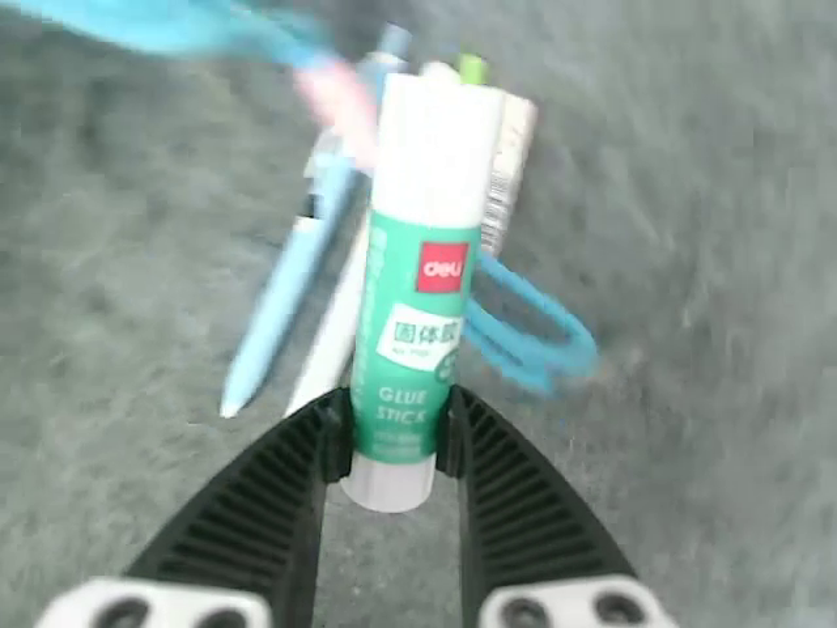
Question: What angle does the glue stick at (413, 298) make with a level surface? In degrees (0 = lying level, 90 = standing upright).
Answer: 16°.

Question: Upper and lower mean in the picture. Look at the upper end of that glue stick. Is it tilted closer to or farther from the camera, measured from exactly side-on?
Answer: Closer to the camera.

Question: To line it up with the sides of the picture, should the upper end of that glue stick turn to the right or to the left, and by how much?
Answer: Turn it to the left by 10°.

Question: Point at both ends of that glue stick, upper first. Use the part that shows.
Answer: (451, 81) and (376, 511)

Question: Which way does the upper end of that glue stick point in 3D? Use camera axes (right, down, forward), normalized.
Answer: (0.17, -0.93, -0.32)

